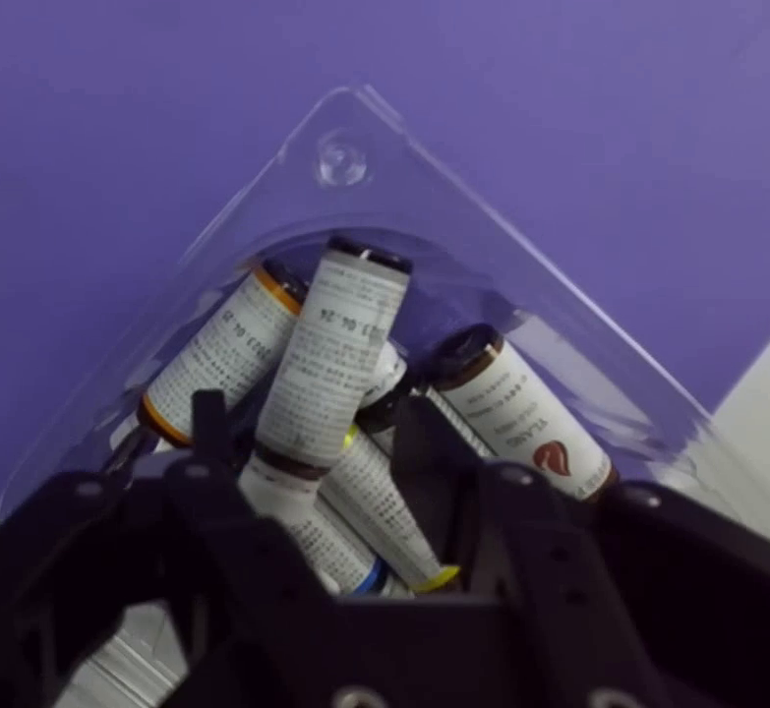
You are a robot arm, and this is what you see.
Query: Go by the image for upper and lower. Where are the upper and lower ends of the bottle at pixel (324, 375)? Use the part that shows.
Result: (377, 248) and (272, 499)
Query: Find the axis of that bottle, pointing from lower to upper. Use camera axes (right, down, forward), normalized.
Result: (0.38, -0.89, -0.24)
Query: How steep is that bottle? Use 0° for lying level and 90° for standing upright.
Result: 2 degrees
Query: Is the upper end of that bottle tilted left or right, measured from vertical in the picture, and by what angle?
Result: Right by 23 degrees
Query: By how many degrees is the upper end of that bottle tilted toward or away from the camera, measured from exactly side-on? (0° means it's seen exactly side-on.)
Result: Toward the camera by 18 degrees
